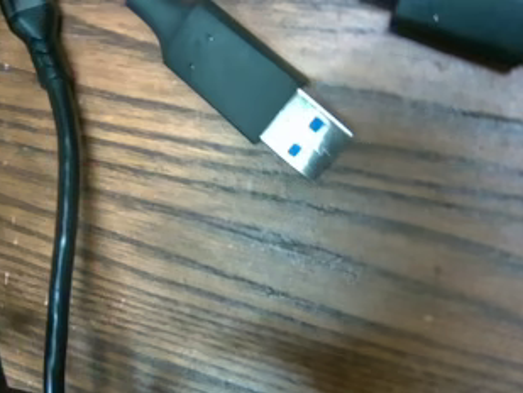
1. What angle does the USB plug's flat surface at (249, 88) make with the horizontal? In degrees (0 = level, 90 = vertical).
5°
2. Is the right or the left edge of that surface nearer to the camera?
Right
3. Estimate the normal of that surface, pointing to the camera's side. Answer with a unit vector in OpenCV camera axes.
(-0.26, 0.08, -0.96)
